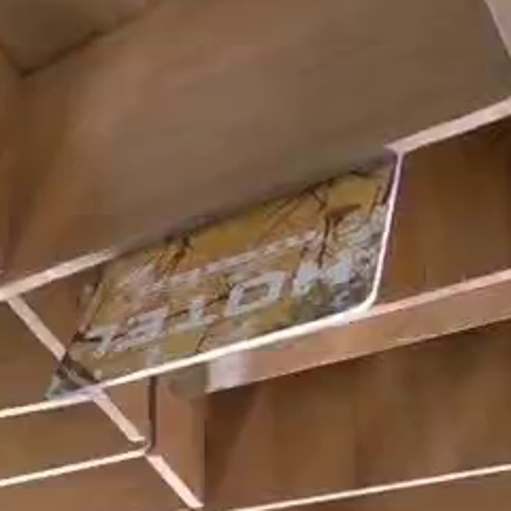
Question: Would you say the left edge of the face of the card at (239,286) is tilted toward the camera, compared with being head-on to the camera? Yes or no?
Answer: No.

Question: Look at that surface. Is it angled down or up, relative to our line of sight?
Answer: Up.

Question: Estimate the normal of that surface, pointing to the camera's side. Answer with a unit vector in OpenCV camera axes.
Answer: x=-0.45, y=-0.79, z=-0.43

